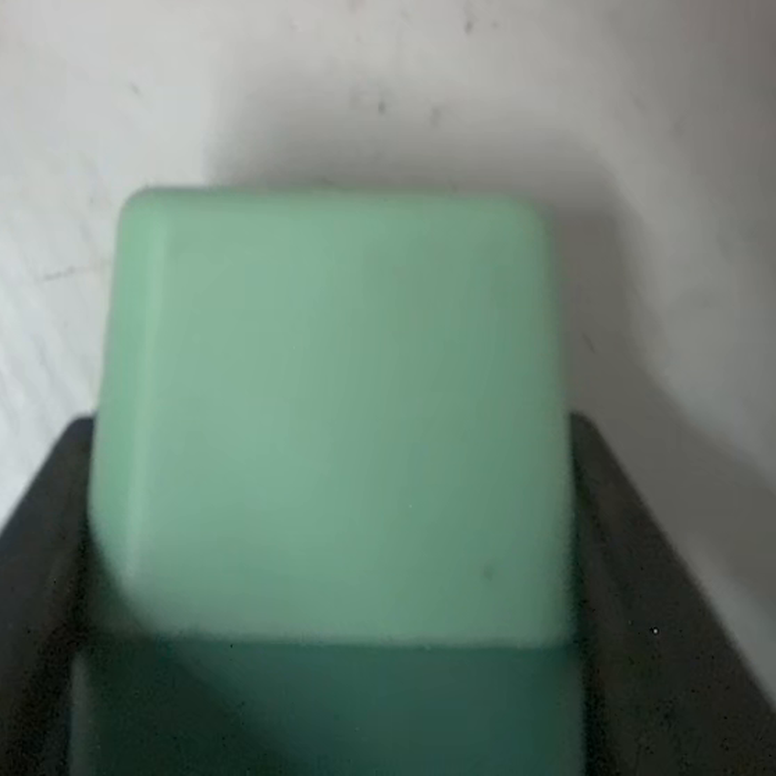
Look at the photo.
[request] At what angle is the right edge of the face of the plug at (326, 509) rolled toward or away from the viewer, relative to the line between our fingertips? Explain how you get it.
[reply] Normal (right, down, forward): (0.07, 0.04, -1.00)
Line between the fingertips: (1.00, -0.02, 0.06)
Result: 0 deg
